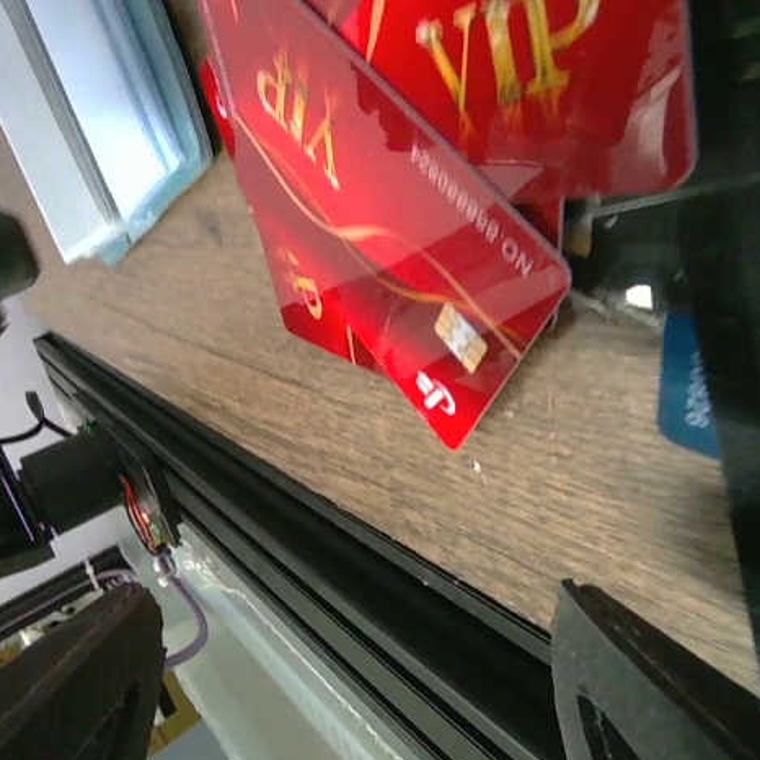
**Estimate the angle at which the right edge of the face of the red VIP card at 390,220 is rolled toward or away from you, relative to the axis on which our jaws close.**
toward me by 54 deg

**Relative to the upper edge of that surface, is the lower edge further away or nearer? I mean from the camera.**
further away

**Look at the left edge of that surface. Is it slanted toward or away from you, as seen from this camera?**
away from me

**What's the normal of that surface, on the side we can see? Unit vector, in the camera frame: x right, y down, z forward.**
x=-0.79, y=0.41, z=-0.46

